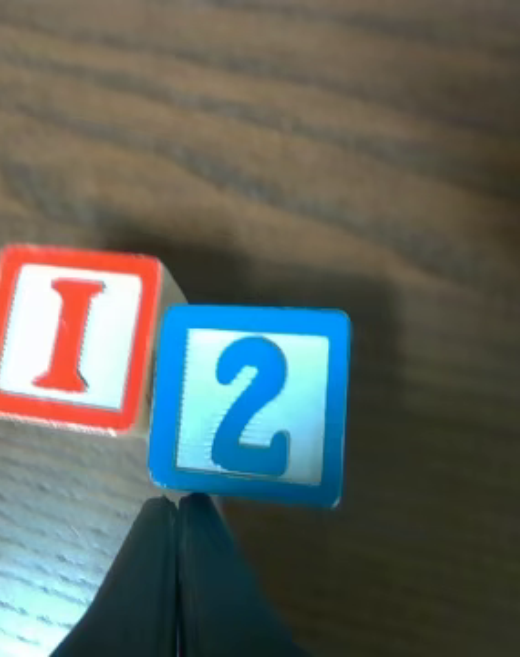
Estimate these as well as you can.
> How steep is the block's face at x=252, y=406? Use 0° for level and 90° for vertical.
2°.
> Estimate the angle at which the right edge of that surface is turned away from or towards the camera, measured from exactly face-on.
Towards the camera by 4°.
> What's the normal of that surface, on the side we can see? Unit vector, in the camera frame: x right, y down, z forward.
[-0.06, -0.23, -0.97]
